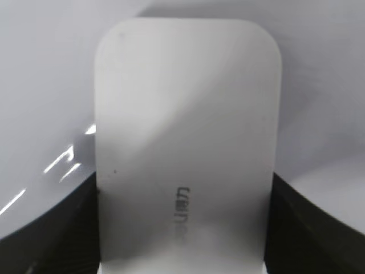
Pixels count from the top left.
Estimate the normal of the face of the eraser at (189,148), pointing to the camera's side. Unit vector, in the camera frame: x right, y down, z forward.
[-0.01, 0.19, -0.98]
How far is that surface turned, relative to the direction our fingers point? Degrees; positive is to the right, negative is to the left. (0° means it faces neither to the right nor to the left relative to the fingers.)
-2
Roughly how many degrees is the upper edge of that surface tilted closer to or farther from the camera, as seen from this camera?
Closer by 13°
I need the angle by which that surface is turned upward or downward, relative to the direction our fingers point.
Up by 16°
